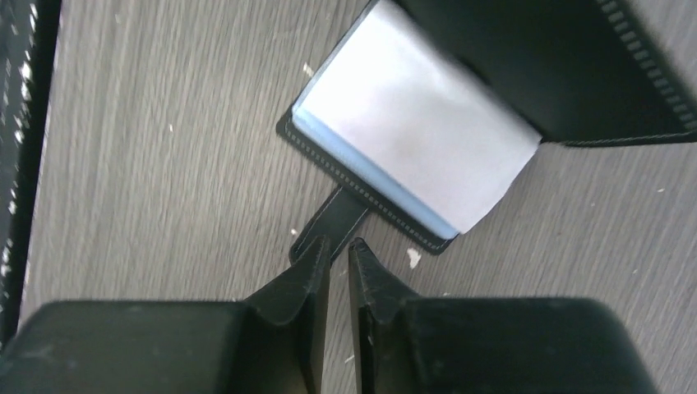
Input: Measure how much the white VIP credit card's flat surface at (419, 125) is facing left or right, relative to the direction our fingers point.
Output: 5 degrees left
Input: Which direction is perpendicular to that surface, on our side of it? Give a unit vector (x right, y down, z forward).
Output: (-0.06, 0.27, -0.96)
